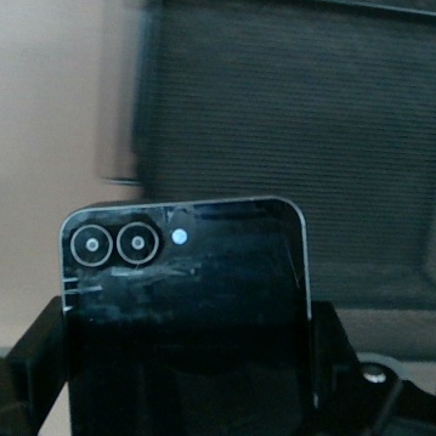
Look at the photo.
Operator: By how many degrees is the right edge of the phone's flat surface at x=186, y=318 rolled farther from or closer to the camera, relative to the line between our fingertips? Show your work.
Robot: Normal (right, down, forward): (0.02, 0.23, -0.97)
Line between the fingertips: (1.00, -0.01, -0.01)
Result: 2 degrees farther
